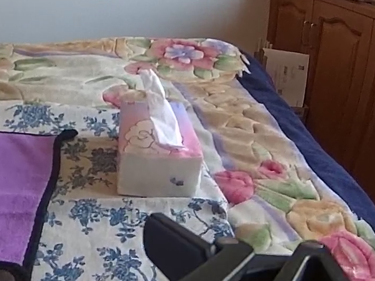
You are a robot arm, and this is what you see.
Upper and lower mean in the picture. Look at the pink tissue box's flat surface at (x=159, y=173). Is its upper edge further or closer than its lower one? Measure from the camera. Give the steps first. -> Normal (right, down, forward): [0.18, 0.33, -0.93]
Result: Closer.
